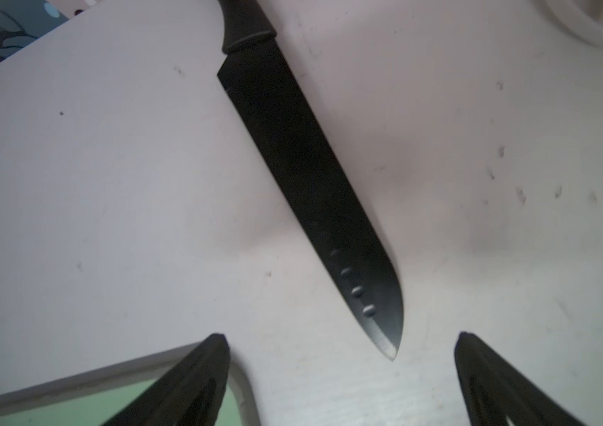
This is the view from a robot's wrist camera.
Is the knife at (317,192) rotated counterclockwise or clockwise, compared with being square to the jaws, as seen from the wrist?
Counterclockwise.
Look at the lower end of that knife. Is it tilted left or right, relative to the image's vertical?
Right.
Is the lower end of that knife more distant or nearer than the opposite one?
Nearer.
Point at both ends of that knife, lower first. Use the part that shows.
(404,352) and (215,1)
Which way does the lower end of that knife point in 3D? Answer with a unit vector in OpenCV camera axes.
[0.49, 0.86, -0.14]
